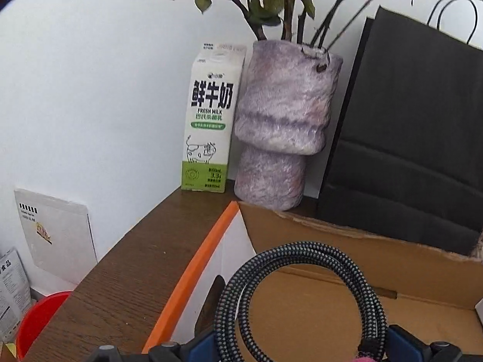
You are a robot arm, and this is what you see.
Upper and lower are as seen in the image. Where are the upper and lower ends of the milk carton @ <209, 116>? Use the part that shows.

<221, 43> and <202, 191>

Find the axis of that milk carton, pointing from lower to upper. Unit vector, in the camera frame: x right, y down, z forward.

x=0.11, y=-0.93, z=-0.35

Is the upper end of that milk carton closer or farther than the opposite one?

Closer.

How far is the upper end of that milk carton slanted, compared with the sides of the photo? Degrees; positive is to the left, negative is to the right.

-8

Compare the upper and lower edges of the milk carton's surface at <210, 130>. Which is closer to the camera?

Upper.

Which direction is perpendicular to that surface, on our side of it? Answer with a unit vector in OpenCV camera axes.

x=-0.04, y=0.36, z=-0.93

